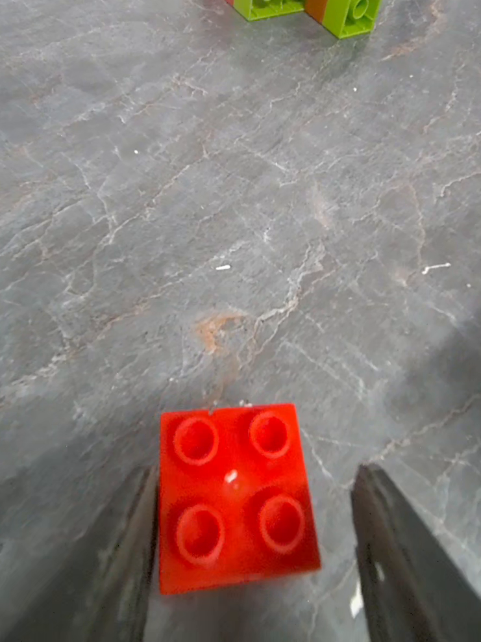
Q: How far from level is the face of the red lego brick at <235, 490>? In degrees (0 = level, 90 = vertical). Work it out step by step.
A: Normal (right, down, forward): (0.02, -0.50, -0.87)
Up: (0.12, -0.49, -0.86)
Result: 6 degrees
